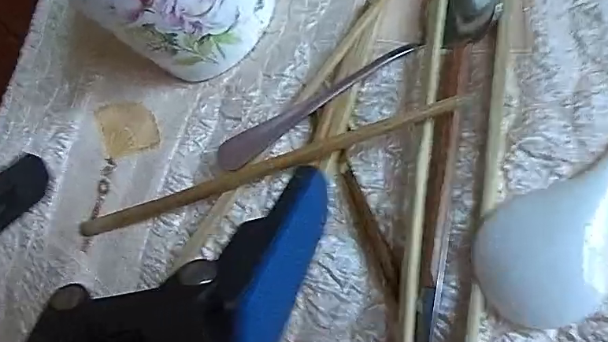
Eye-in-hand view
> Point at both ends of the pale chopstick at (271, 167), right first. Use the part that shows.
(464, 96) and (80, 231)
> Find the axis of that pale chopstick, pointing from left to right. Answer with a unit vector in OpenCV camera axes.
(0.87, -0.31, -0.38)
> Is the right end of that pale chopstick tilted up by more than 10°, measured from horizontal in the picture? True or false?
true
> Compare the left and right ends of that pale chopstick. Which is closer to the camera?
right
